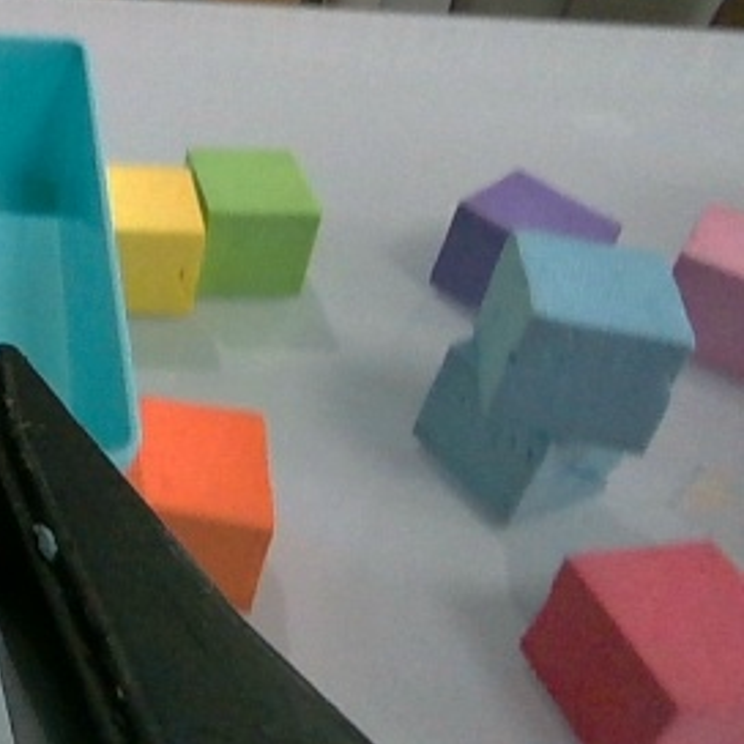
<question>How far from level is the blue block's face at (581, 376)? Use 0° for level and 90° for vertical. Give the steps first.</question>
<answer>Normal (right, down, forward): x=0.00, y=0.66, z=-0.75
Up: x=0.24, y=-0.72, z=-0.64
Result: 90 deg</answer>
